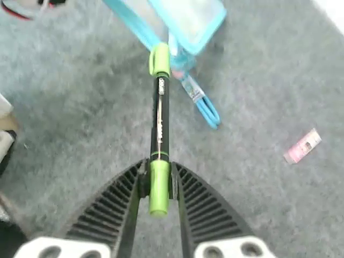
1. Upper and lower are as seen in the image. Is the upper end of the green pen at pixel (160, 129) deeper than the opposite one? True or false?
true
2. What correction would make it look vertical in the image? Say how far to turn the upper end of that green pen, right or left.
turn it 1 degree left
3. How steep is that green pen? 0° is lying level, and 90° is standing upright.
18 degrees
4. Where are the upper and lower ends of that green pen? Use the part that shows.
(162, 43) and (158, 215)
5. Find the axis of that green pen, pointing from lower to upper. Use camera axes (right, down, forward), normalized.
x=-0.01, y=-0.85, z=0.53
